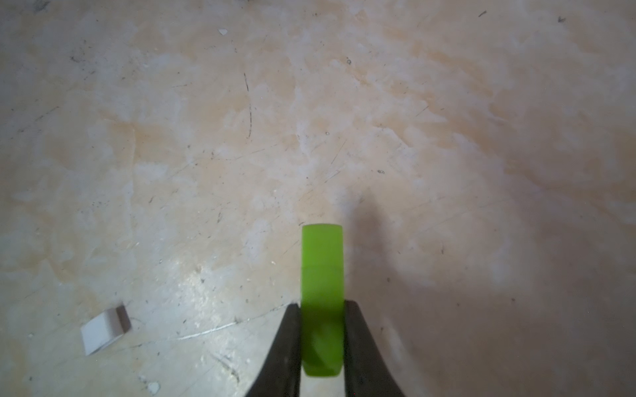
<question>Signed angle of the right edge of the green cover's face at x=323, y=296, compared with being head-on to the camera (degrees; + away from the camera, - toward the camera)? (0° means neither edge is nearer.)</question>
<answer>1</answer>
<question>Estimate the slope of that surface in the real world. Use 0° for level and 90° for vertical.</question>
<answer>6 degrees</answer>
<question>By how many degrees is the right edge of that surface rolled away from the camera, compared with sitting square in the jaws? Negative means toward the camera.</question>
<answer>1</answer>
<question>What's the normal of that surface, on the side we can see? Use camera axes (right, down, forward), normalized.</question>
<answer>[0.00, -0.23, -0.97]</answer>
